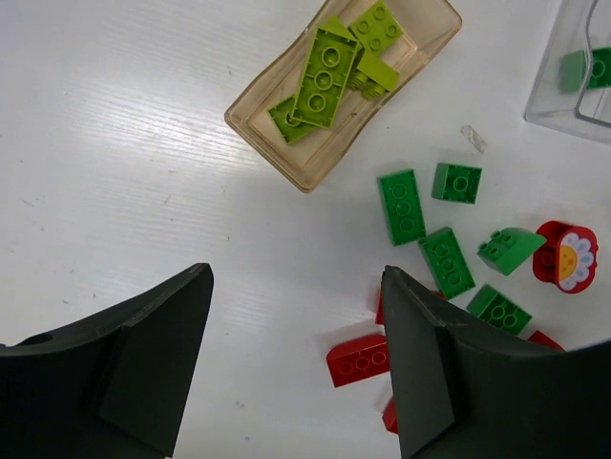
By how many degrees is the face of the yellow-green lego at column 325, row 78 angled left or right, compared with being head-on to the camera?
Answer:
right by 6 degrees
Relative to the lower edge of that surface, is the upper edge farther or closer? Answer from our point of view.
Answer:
closer
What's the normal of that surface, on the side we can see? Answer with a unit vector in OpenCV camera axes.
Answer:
(0.06, 0.51, -0.86)
